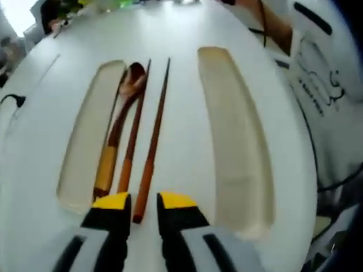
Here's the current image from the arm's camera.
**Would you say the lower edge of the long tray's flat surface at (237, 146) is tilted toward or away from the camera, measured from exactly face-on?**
Toward.

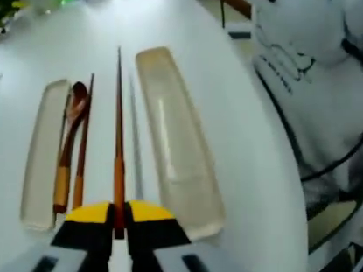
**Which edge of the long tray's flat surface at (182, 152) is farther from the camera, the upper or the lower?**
Upper.

